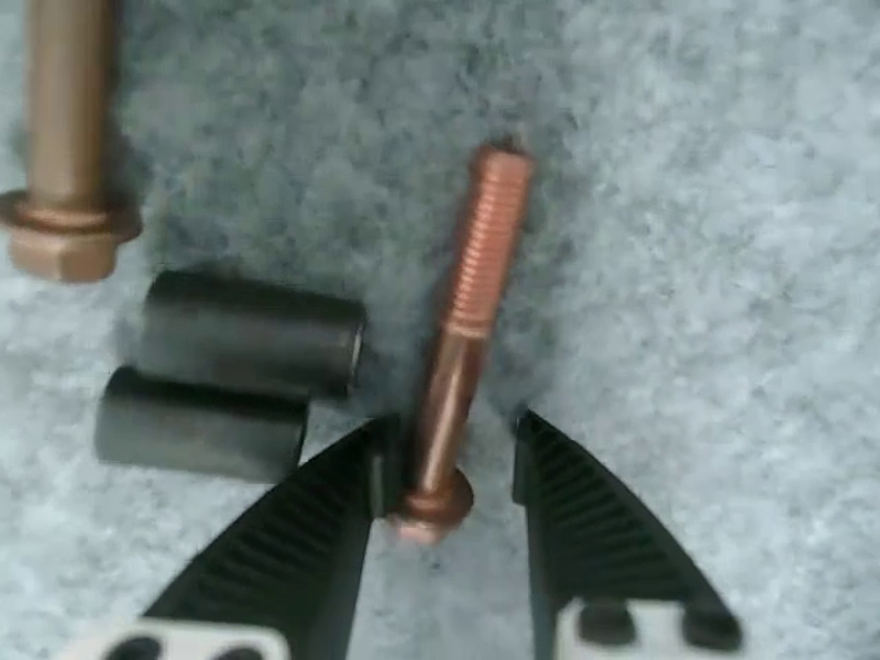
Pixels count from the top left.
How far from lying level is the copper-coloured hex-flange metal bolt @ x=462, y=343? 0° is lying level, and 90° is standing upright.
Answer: 10 degrees.
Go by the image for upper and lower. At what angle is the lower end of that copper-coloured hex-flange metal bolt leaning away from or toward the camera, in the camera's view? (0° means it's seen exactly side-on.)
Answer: 22 degrees away.
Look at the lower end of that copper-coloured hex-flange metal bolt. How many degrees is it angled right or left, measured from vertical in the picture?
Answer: 13 degrees left.
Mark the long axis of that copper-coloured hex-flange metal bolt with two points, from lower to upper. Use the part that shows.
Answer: x=418, y=541 and x=507, y=148
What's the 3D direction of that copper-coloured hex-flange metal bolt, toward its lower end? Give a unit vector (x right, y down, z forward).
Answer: [-0.20, 0.93, 0.32]
